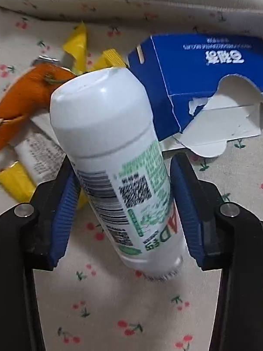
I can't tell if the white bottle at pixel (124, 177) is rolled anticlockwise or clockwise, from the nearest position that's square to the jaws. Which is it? anticlockwise
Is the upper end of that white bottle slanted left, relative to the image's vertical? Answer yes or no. yes
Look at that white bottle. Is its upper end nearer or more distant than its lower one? nearer
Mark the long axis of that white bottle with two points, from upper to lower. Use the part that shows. (85, 73) and (166, 278)
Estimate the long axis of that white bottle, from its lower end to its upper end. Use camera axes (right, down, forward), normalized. (-0.27, -0.75, -0.61)
